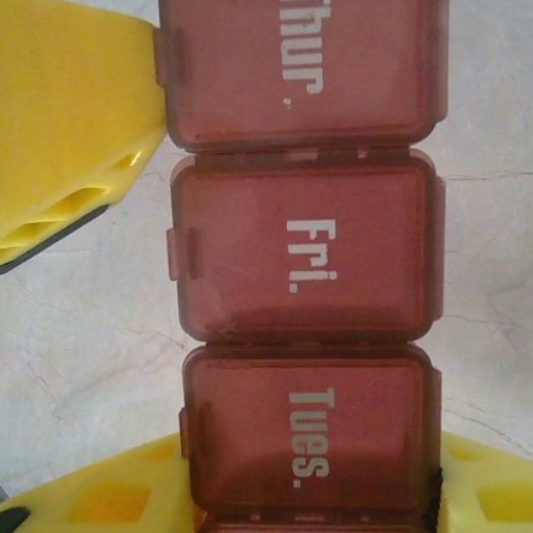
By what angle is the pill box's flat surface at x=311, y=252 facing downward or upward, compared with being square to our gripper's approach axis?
upward by 20 deg
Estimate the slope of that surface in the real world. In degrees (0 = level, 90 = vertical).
30 deg
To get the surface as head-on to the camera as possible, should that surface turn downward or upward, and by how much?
turn it upward by 3 deg
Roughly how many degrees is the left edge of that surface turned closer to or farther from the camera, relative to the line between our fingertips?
farther from the camera by 6 deg
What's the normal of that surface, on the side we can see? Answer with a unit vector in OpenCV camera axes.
[-0.19, 0.08, -0.98]
